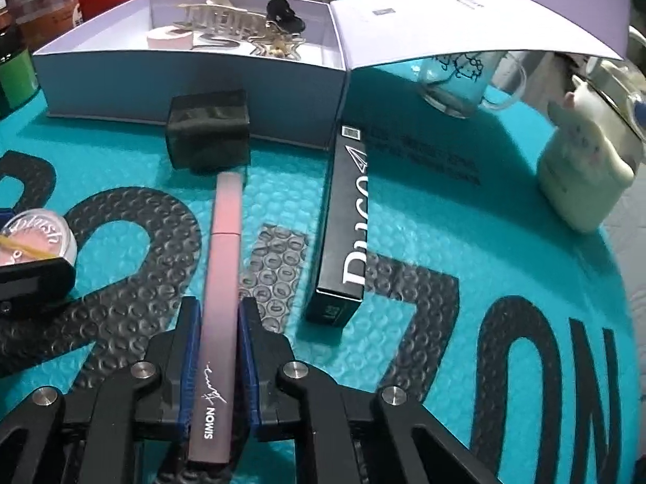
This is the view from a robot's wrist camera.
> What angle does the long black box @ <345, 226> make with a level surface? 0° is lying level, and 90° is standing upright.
0 degrees
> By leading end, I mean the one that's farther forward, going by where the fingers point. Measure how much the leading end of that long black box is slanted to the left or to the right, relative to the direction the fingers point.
22 degrees to the right
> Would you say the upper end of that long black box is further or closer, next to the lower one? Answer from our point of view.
further
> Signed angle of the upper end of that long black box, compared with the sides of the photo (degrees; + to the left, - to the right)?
-5
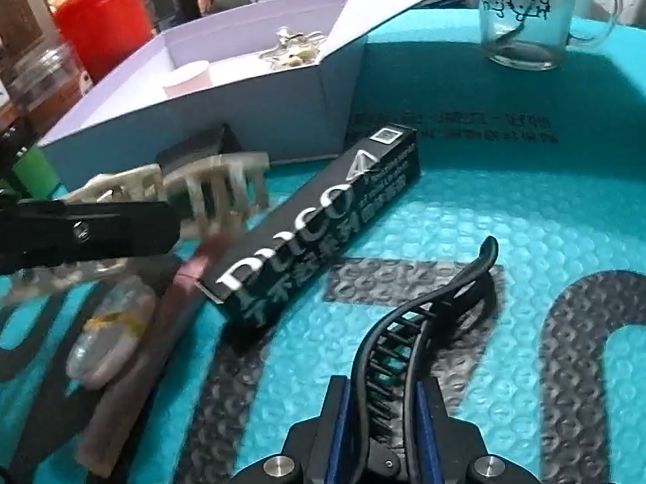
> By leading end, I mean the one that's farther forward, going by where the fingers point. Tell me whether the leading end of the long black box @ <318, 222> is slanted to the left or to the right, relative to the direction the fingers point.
to the right
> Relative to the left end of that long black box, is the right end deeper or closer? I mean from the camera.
deeper
